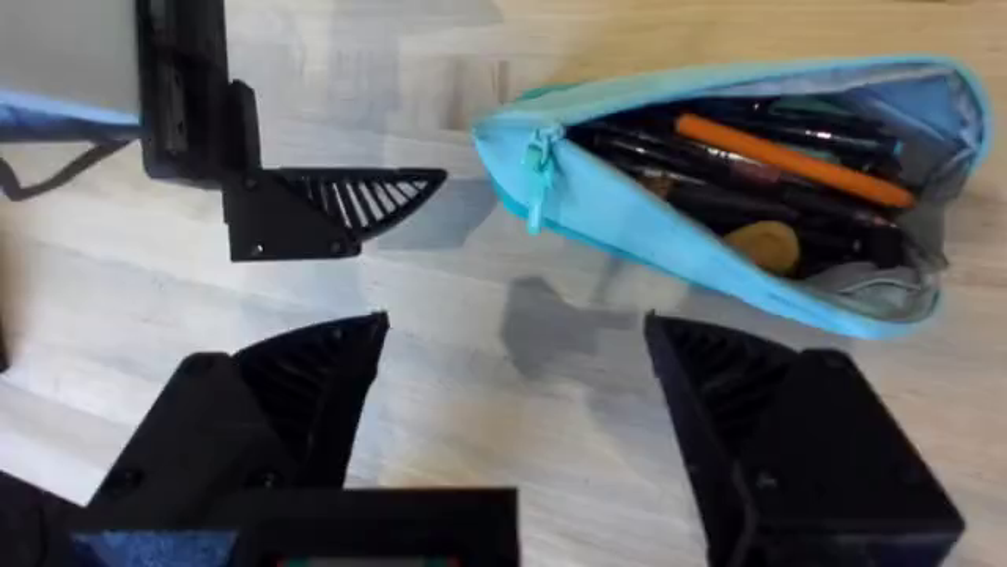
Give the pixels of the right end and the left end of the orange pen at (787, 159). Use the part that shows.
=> (913, 202) and (676, 121)
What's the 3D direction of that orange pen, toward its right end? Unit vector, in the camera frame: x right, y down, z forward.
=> (0.90, 0.38, -0.20)
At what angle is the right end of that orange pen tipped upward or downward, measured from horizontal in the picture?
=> Down by 19°
